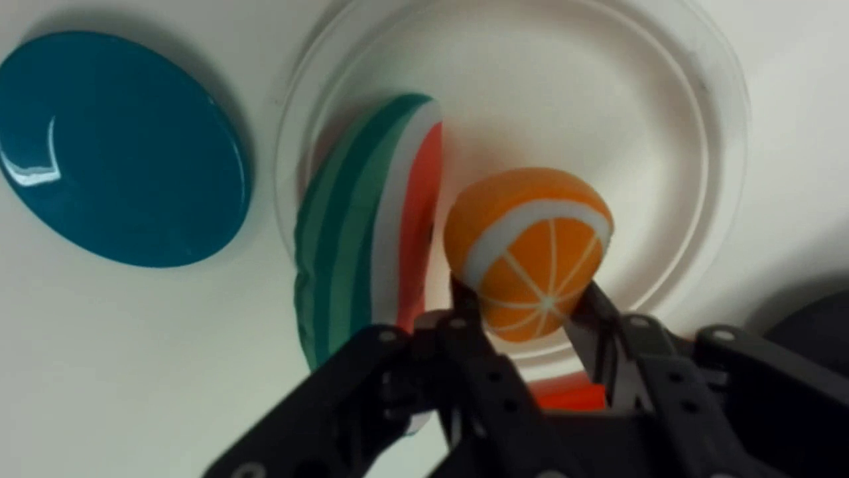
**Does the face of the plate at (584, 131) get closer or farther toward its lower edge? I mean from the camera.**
Farther.

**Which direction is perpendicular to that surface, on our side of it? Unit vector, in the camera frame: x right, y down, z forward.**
[-0.05, 0.48, -0.87]

